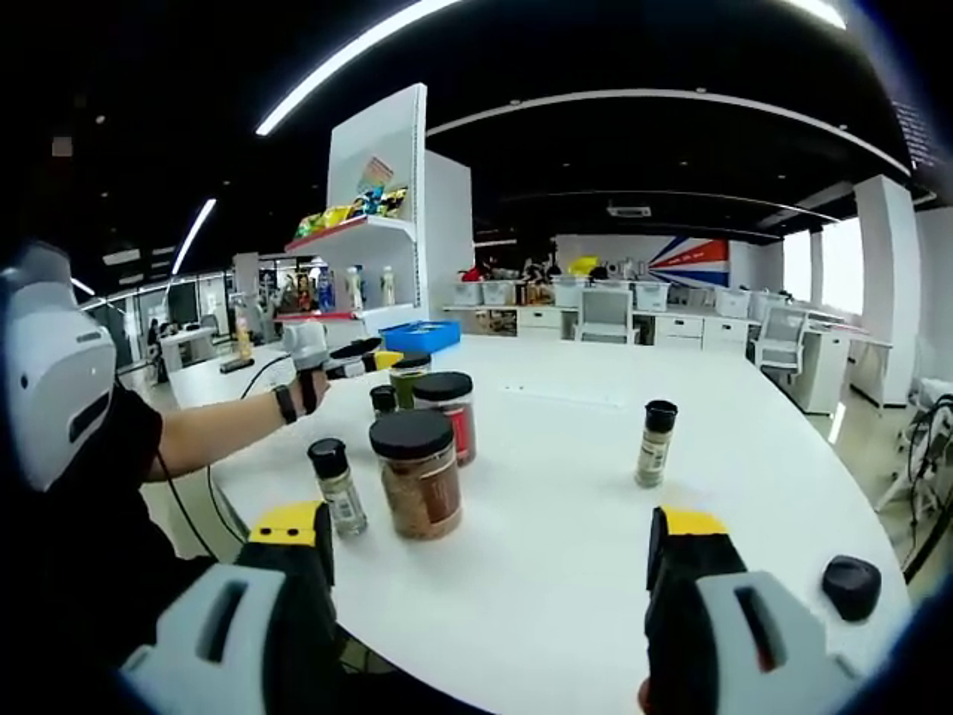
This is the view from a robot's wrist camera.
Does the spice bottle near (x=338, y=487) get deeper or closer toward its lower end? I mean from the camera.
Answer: deeper
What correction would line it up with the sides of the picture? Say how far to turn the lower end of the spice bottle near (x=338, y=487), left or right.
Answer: turn it 20 degrees left
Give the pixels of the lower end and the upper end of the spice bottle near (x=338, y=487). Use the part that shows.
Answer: (x=356, y=534) and (x=322, y=439)
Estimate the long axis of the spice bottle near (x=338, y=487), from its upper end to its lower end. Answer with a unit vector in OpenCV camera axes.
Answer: [0.07, 0.97, 0.24]
